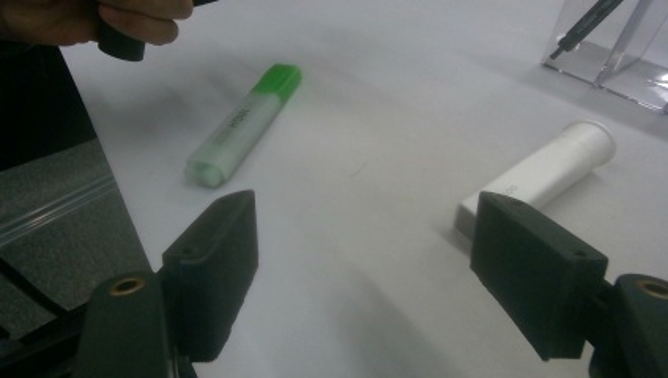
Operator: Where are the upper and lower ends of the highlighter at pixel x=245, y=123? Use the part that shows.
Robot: x=292, y=63 and x=197, y=184
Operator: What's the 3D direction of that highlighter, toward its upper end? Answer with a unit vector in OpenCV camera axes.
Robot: [0.31, -0.72, 0.63]
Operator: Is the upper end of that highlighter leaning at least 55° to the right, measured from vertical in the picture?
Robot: no
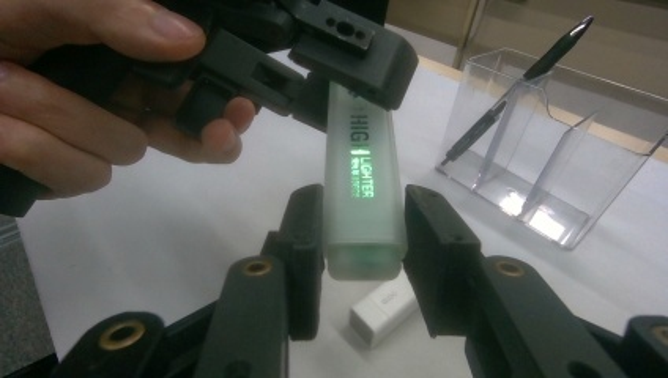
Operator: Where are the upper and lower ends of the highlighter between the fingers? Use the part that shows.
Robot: x=356, y=81 and x=368, y=280
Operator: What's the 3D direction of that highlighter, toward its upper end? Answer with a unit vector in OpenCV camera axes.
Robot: [0.00, -0.82, 0.57]
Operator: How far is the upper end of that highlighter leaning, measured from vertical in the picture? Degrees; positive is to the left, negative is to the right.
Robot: 4
